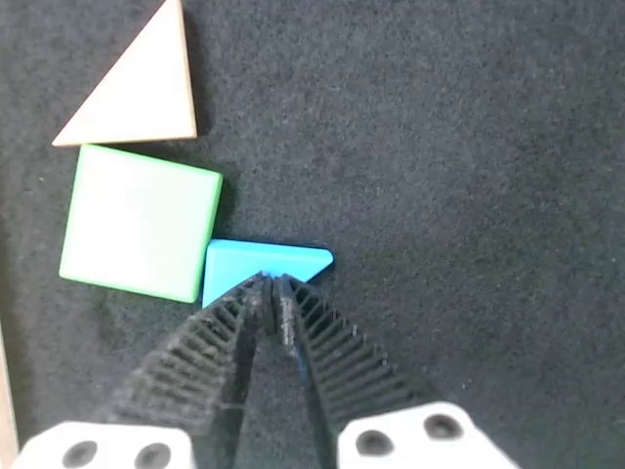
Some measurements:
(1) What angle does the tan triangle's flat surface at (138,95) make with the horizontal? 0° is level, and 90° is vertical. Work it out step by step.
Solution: Normal (right, down, forward): [0.03, 0.09, -1.00]
Up: [0.05, 0.12, -0.99]
Result: 2°
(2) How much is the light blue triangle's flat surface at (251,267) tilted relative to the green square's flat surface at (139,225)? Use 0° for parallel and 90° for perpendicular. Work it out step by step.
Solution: Normal (right, down, forward): [0.10, 0.18, -0.98]
Other normal: [0.04, 0.12, -0.99]
Result: 5°
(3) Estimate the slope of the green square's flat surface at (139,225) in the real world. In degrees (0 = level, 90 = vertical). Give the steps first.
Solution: Normal (right, down, forward): [0.04, 0.12, -0.99]
Up: [0.05, 0.12, -0.99]
Result: 0°
